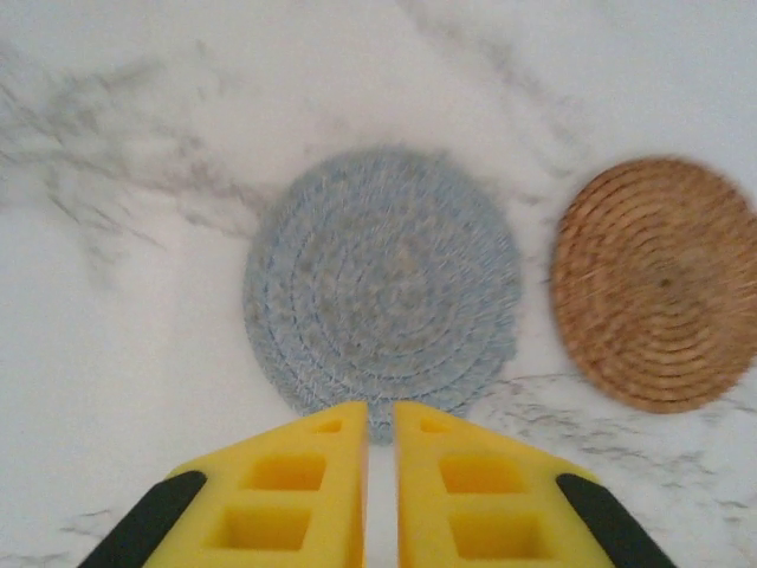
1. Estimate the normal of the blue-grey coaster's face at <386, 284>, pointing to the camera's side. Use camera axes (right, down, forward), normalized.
x=0.19, y=-0.01, z=-0.98
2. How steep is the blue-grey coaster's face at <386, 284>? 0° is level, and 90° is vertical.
1 degree.
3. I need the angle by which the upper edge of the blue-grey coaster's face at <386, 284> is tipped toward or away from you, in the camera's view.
Away by 1 degree.
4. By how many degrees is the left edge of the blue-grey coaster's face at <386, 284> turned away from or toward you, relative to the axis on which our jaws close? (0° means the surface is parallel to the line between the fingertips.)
Toward by 12 degrees.
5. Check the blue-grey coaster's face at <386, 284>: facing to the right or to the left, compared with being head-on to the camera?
Right.
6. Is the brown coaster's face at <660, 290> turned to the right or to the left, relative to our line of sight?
Right.
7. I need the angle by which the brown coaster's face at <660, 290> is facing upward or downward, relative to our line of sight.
Up by 1 degree.
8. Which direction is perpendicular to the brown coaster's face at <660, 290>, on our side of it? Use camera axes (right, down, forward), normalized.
x=0.18, y=-0.02, z=-0.98
